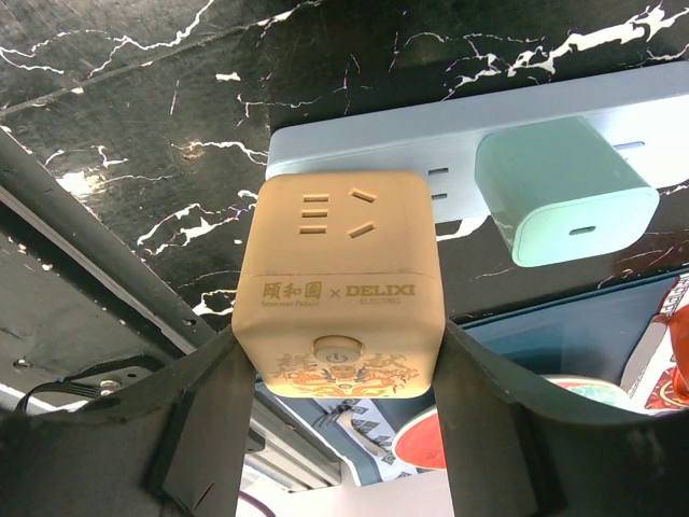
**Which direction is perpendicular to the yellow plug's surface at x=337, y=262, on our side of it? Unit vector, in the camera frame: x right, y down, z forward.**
x=-0.07, y=-0.63, z=-0.78

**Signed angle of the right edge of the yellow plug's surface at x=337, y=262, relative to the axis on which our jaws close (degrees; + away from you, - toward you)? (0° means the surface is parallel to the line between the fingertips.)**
-3

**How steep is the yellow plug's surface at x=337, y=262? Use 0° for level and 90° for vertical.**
87°

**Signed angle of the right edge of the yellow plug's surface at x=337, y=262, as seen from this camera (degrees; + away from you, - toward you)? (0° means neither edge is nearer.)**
-6

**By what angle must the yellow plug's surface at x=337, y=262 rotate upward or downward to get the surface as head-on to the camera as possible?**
turn it 39° downward

